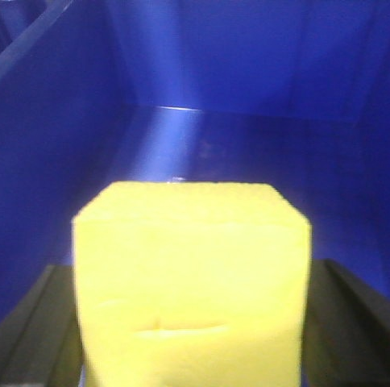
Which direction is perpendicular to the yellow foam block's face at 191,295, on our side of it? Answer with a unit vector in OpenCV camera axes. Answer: (0.03, 0.12, -0.99)
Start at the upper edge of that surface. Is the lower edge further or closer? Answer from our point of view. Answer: Further.
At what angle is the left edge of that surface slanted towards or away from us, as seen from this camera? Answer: Towards by 1 degree.
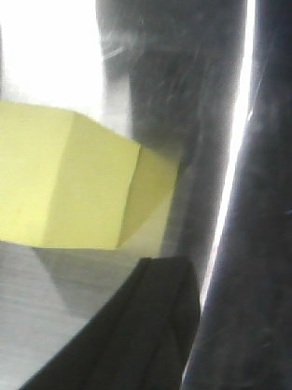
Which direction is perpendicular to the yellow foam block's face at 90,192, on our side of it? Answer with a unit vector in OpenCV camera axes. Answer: (0.87, 0.17, -0.47)
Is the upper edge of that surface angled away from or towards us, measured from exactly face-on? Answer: Towards.
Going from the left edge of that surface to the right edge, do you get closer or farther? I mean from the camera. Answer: Farther.
